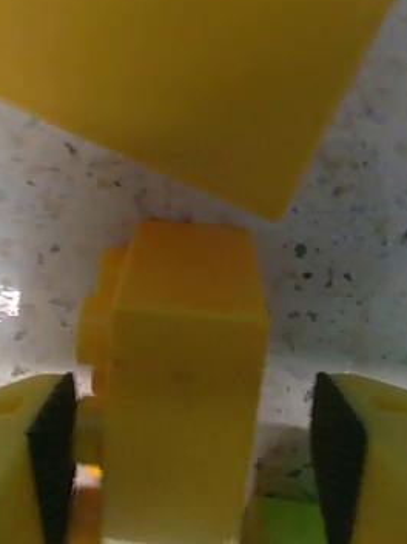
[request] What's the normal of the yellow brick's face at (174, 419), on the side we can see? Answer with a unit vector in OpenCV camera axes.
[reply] [-0.02, 0.41, -0.91]
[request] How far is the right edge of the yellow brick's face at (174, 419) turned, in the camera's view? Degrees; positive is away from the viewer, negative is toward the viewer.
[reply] -4
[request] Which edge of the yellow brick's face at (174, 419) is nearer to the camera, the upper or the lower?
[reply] upper
